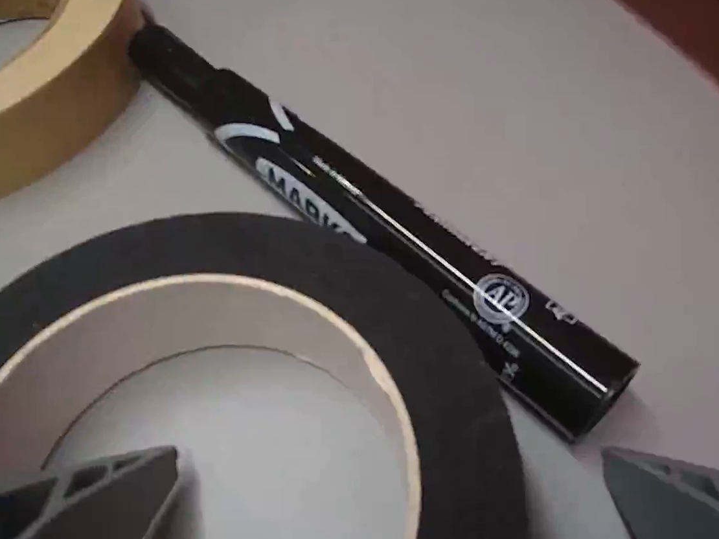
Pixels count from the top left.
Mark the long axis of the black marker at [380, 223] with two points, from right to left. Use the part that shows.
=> [614, 401] and [133, 37]
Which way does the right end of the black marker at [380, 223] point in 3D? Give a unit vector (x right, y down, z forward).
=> (0.68, 0.56, -0.48)
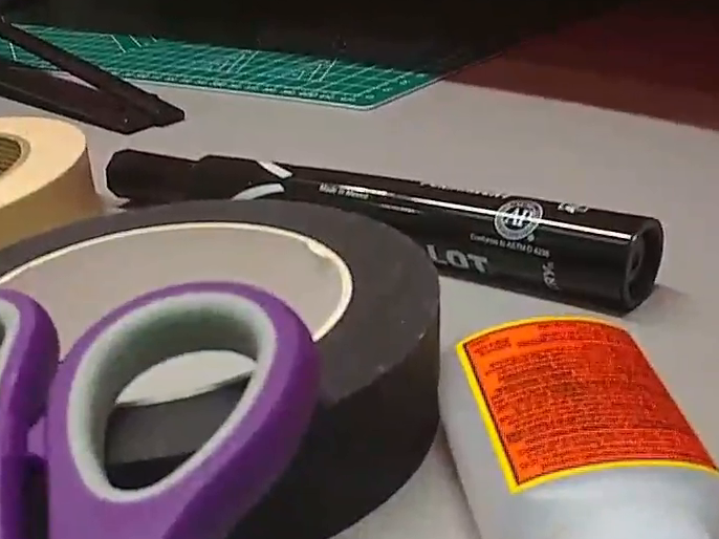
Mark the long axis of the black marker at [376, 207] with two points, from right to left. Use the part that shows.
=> [657, 276] and [109, 150]
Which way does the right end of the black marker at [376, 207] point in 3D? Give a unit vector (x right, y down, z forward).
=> (0.81, 0.24, -0.54)
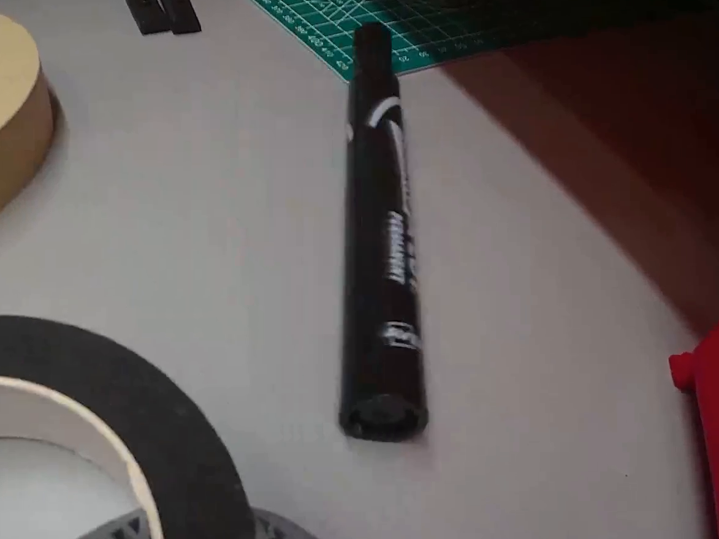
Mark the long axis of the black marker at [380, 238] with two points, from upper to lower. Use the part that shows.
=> [372, 22] and [381, 439]
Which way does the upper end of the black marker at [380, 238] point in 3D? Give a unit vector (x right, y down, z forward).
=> (0.00, -0.71, 0.70)
